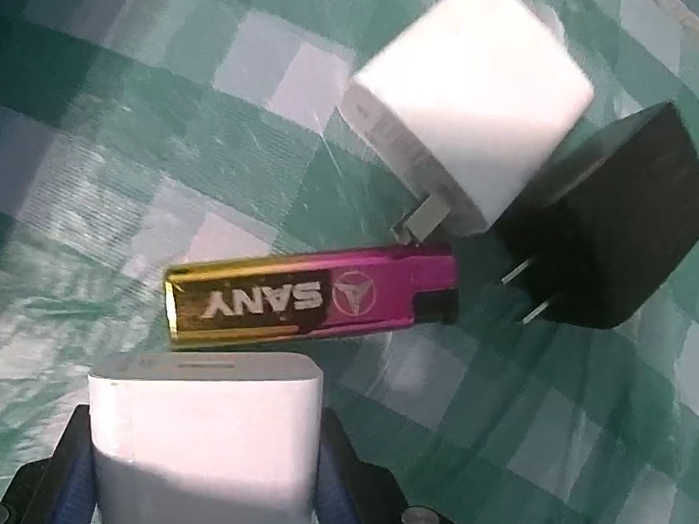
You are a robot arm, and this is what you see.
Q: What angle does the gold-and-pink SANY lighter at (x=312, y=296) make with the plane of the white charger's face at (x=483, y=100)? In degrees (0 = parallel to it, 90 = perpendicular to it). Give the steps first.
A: Ends: left (x=166, y=312); right (x=458, y=280)
Axis, right to left (right, down, forward): [-0.98, 0.10, -0.19]
Other normal: [0.20, -0.02, -0.98]
Result: 1°
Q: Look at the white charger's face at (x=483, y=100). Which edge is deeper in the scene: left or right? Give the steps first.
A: Normal (right, down, forward): [0.20, -0.02, -0.98]
Result: right
